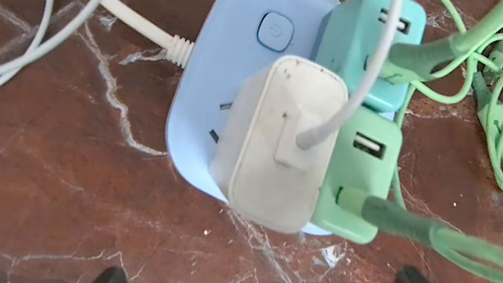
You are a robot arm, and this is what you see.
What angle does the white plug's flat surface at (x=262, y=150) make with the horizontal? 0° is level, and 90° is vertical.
3 deg
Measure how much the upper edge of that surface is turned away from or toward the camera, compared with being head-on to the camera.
toward by 4 deg
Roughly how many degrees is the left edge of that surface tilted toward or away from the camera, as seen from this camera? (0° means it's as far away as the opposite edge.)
toward by 12 deg
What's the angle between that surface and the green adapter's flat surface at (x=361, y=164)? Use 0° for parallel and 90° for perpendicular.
6 deg
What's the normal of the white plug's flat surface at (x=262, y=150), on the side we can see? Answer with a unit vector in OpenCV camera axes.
[0.18, 0.05, -0.98]
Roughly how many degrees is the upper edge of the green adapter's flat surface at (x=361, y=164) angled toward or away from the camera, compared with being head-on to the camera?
toward by 5 deg
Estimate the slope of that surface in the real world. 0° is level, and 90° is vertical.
3 deg
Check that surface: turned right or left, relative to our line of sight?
right
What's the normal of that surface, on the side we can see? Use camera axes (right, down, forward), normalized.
[0.28, 0.04, -0.96]
